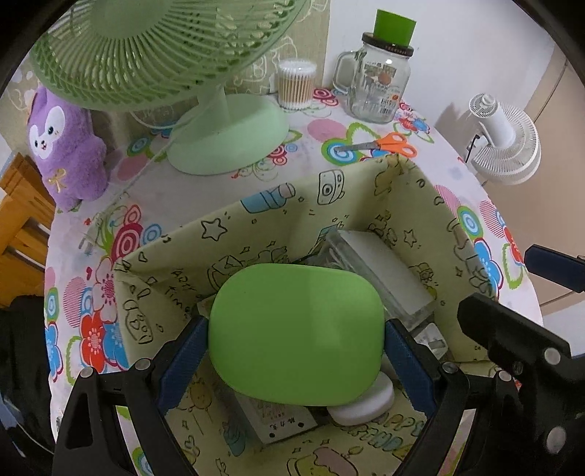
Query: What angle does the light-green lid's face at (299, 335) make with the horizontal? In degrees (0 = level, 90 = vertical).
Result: 4 degrees.
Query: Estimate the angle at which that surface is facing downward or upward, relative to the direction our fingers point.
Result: 34 degrees upward.
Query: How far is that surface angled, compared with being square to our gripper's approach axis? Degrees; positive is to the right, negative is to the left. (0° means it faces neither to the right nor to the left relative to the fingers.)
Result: -2
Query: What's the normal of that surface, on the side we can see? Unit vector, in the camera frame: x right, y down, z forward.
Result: x=-0.02, y=-0.40, z=-0.92
